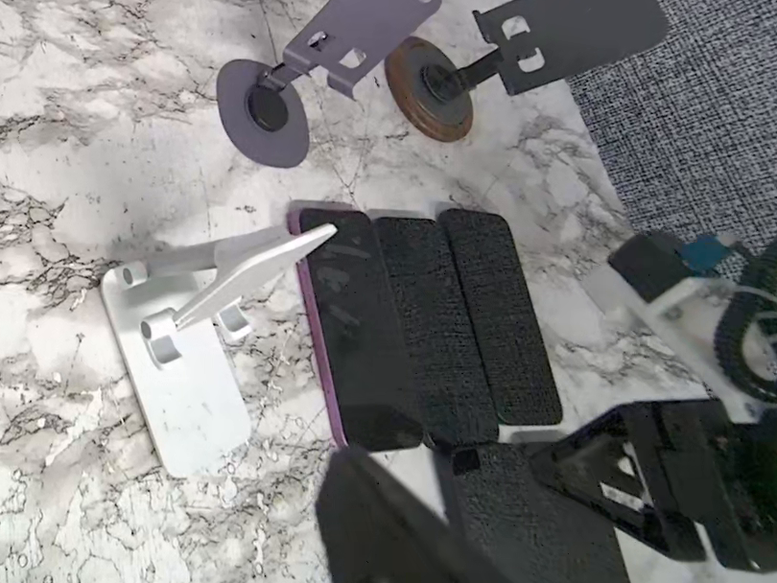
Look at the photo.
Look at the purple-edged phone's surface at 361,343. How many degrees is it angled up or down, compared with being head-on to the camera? 12 degrees up
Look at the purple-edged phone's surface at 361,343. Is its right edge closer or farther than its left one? farther
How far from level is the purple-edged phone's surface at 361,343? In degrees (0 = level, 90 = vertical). 2 degrees
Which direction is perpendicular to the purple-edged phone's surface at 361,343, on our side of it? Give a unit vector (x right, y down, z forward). [0.75, -0.20, -0.63]
